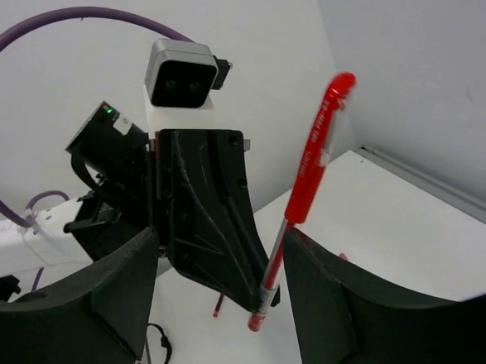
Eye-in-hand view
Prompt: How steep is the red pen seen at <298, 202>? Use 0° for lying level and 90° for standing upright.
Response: 57 deg.

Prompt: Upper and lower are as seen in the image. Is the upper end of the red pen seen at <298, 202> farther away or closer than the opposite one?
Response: Closer.

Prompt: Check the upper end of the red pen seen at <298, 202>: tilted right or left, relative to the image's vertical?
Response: Right.

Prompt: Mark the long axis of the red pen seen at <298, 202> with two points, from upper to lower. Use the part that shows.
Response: <344, 71> and <252, 330>

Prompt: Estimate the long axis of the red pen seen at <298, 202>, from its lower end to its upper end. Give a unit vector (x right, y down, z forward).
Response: [0.16, -0.79, -0.59]

